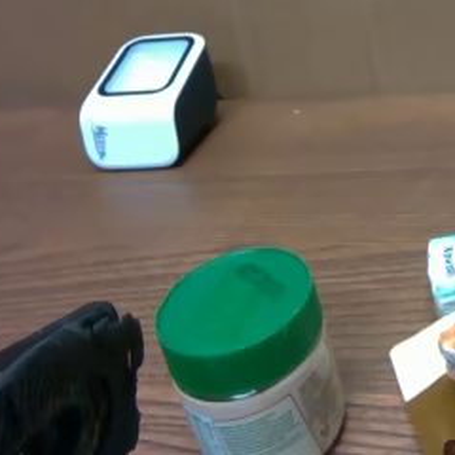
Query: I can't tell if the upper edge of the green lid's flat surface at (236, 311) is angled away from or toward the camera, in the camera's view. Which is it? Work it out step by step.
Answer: Normal (right, down, forward): [-0.27, -0.80, -0.53]
Result: Away from the camera
